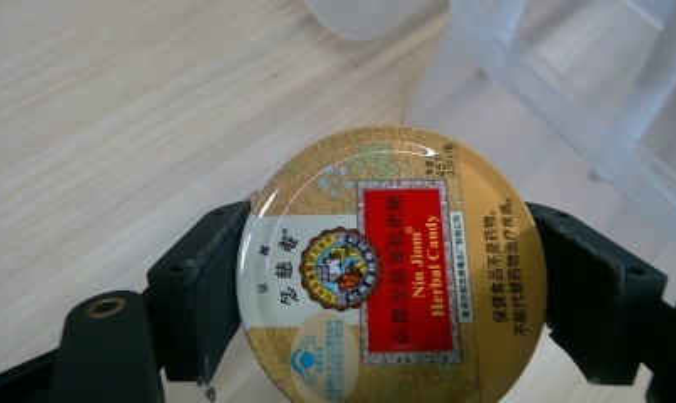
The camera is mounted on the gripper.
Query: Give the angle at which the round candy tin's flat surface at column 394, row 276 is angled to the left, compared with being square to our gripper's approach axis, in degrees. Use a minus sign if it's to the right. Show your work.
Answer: Normal (right, down, forward): (-0.04, -0.21, -0.98)
Fingers: (0.04, -0.30, 0.95)
Result: 0
